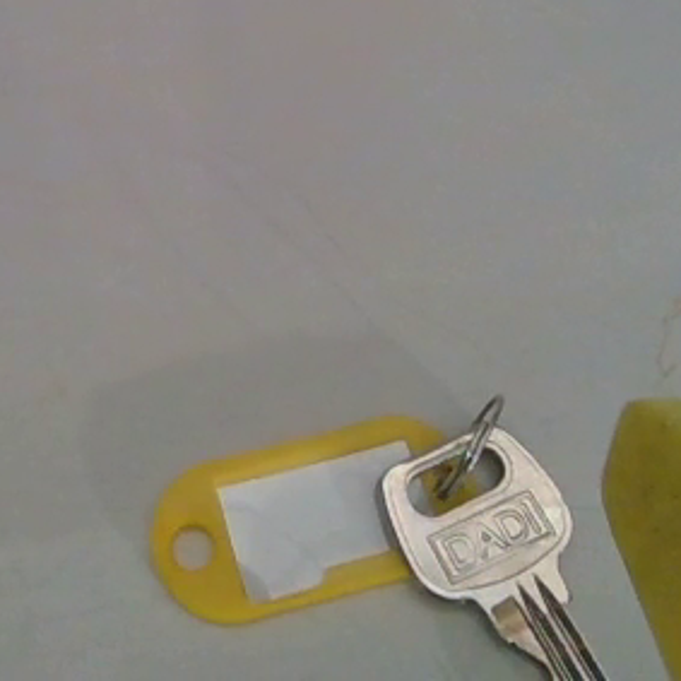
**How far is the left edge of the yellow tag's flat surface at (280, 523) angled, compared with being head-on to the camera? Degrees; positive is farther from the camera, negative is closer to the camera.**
-3

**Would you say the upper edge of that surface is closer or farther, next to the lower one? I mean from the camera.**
Farther

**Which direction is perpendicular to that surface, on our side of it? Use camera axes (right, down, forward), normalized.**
[0.10, -0.38, -0.92]

